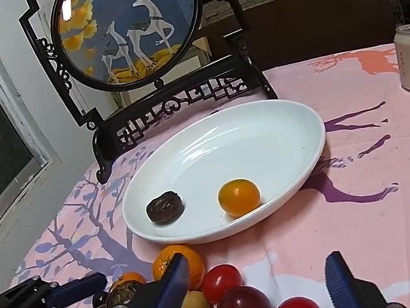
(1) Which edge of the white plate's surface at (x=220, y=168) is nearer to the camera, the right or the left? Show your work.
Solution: Normal (right, down, forward): [-0.44, -0.79, -0.43]
Result: right
